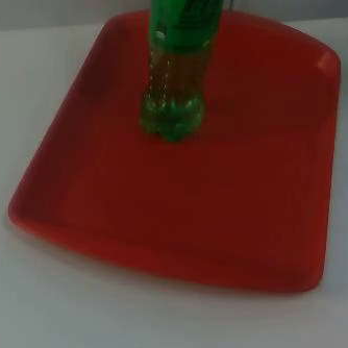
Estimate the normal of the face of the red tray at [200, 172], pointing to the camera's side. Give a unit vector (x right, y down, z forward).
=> [0.12, -0.73, -0.67]
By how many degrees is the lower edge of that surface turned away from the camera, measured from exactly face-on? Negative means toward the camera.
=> -48
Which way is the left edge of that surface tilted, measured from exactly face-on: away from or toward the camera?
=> Toward
